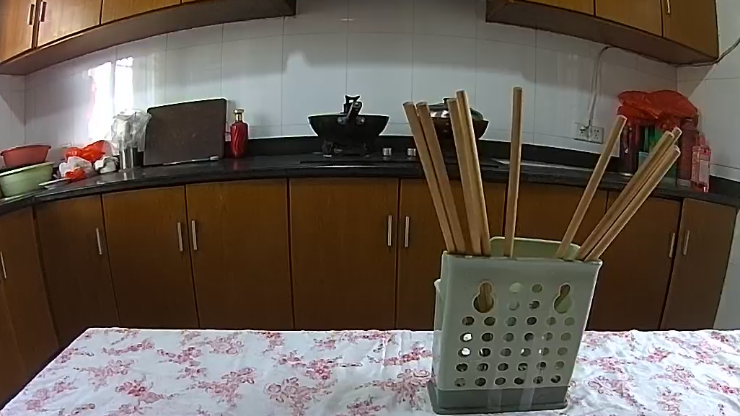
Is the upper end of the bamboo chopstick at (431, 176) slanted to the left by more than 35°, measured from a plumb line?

nope

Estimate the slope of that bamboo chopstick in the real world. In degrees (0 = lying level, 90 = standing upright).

61°

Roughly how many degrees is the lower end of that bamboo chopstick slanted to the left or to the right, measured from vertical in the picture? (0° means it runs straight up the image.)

right by 16°

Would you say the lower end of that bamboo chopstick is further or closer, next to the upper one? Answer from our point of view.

further

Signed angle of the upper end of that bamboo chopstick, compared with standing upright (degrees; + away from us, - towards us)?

-24

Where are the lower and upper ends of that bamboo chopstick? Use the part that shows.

(451, 253) and (408, 101)

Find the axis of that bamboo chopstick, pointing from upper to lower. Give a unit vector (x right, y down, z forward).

[0.32, 0.82, 0.47]

